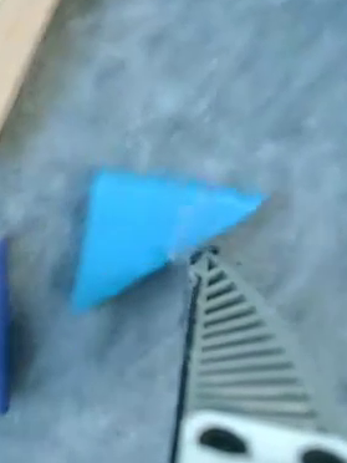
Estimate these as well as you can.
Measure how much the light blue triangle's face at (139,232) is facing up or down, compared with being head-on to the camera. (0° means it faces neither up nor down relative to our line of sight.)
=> Down by 19°
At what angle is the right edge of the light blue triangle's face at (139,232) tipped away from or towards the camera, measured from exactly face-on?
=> Away by 1°
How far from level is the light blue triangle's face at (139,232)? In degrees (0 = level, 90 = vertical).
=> 4°
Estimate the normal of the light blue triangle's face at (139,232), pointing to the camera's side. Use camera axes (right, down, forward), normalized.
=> [0.08, 0.32, -0.95]
